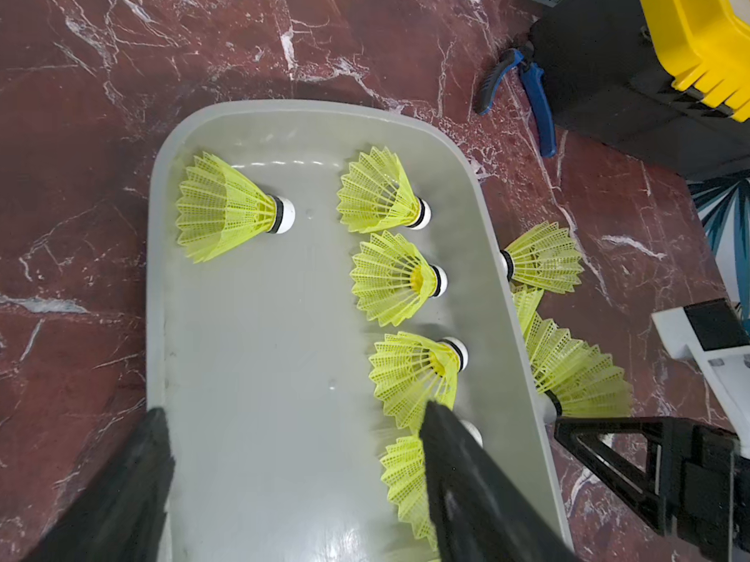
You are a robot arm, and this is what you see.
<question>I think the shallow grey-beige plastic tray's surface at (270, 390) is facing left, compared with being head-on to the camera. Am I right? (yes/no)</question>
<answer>No.</answer>
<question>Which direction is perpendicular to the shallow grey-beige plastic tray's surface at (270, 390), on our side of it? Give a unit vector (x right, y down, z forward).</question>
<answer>x=0.57, y=-0.13, z=-0.81</answer>
